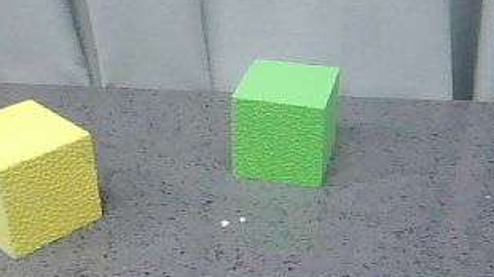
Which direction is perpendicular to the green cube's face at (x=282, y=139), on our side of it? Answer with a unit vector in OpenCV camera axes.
x=-0.25, y=0.49, z=-0.83
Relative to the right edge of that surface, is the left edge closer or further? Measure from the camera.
further
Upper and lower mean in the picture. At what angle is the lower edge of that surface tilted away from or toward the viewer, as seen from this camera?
away from the viewer by 30 degrees
